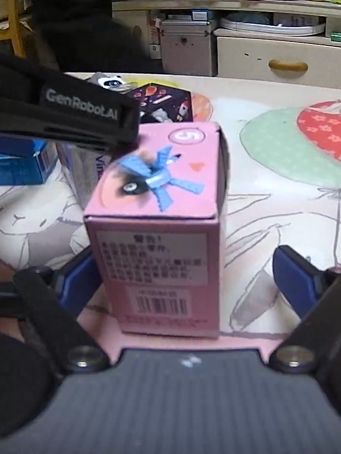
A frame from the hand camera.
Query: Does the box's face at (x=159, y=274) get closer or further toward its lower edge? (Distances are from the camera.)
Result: further
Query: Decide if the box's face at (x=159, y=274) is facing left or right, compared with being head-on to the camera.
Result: left
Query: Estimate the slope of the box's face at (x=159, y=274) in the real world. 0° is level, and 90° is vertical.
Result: 87°
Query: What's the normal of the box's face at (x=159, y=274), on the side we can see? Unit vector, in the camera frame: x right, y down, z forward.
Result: x=-0.15, y=0.63, z=-0.76
